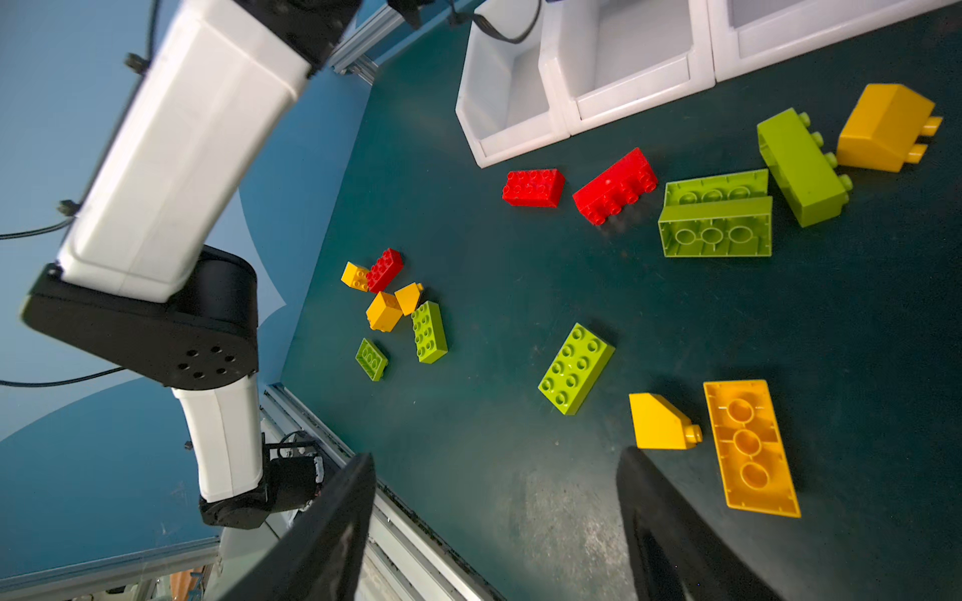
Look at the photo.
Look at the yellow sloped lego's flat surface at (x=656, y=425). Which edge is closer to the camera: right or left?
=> Right
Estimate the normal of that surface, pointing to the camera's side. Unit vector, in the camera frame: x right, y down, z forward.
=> x=-0.63, y=-0.21, z=-0.75
